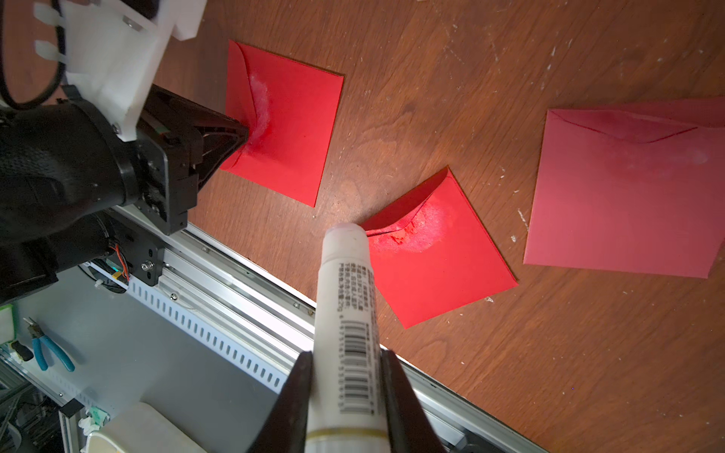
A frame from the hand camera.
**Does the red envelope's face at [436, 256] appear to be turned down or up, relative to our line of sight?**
Down.

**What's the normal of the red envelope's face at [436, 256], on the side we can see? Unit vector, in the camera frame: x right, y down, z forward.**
(-0.25, 0.33, -0.91)

